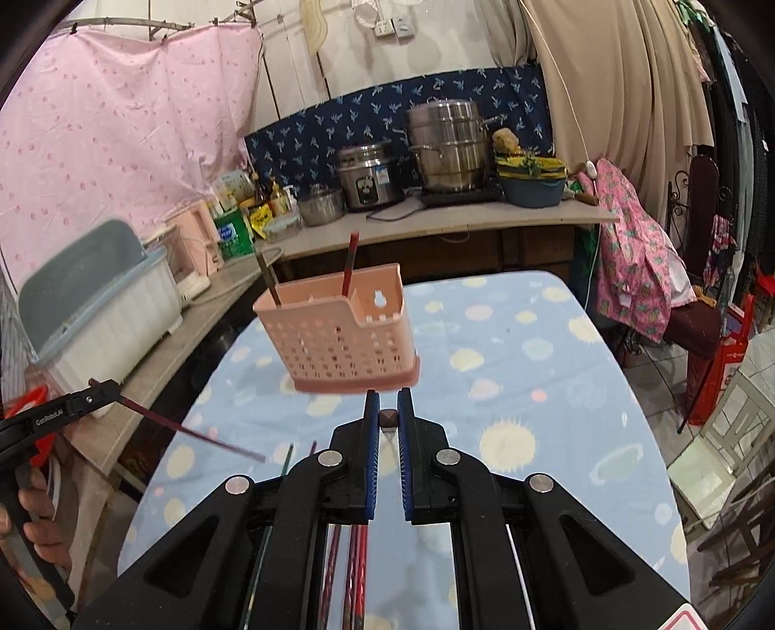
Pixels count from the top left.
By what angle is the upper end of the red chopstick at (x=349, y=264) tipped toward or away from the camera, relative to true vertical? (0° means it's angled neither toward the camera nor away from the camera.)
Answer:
19° toward
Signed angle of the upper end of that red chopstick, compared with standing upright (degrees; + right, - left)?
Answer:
23
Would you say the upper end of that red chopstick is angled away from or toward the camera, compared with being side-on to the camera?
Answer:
Toward
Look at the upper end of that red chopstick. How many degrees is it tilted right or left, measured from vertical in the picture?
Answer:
10° right
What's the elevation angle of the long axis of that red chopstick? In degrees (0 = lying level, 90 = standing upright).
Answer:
61°
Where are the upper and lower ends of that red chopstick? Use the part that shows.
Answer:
(x=355, y=231) and (x=344, y=296)
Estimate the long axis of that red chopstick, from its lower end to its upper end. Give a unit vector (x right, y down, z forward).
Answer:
[0.22, -0.68, -0.70]
